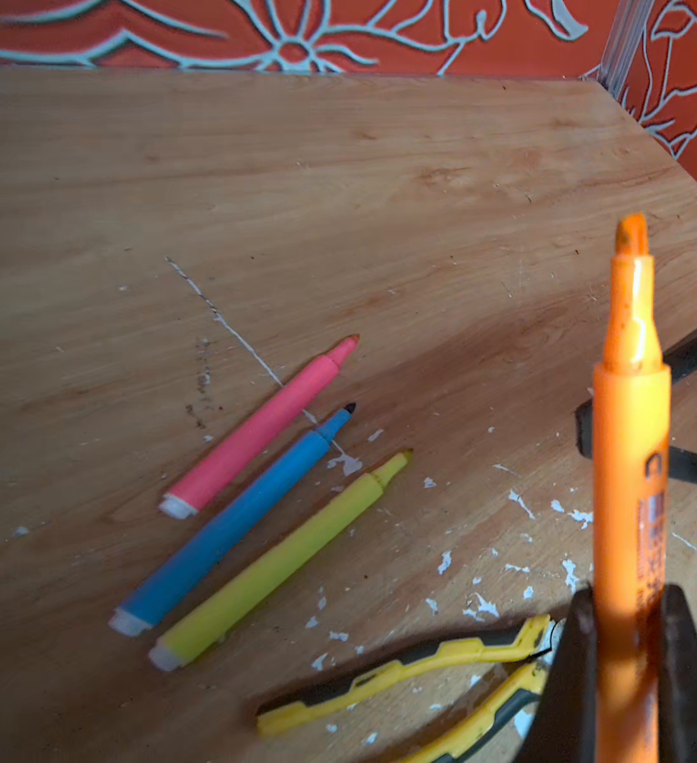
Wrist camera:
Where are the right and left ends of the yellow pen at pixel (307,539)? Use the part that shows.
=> (412,451) and (157,666)
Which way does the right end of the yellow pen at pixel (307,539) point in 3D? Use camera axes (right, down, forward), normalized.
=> (0.79, -0.55, 0.28)
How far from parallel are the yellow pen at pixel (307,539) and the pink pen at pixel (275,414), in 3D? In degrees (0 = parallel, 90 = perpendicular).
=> 15 degrees
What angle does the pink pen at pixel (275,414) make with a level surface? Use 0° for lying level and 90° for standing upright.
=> 0 degrees
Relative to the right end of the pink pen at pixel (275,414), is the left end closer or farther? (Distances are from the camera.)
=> Closer
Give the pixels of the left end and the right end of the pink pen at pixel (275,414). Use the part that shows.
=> (169,515) and (358,335)
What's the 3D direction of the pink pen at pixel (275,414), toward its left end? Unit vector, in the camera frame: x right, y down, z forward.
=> (-0.60, 0.69, -0.39)
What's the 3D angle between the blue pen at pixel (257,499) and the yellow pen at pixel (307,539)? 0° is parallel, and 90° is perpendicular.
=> 11 degrees
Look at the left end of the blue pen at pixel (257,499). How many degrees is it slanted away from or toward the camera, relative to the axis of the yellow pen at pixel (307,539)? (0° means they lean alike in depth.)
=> 5 degrees toward the camera
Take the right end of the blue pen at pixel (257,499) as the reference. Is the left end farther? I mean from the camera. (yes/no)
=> No
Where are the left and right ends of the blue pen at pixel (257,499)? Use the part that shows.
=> (119,632) and (355,404)
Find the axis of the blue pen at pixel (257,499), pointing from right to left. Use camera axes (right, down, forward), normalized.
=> (-0.66, 0.66, -0.37)
